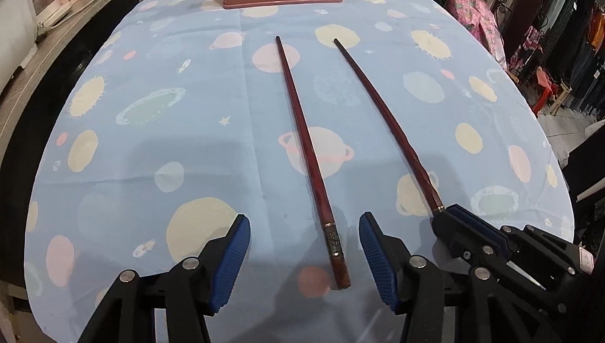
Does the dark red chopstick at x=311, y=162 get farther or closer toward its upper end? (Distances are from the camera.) farther
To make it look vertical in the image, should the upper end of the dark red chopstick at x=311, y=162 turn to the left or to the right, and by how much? turn it right by 15°
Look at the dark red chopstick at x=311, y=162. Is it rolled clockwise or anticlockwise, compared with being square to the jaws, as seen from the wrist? anticlockwise
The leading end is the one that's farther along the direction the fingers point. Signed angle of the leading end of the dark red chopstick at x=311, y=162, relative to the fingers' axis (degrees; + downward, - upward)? -45
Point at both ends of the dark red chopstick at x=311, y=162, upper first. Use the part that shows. x=276, y=36 and x=344, y=288
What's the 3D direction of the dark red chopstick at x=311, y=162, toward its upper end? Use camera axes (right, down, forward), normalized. (-0.22, -0.88, 0.42)
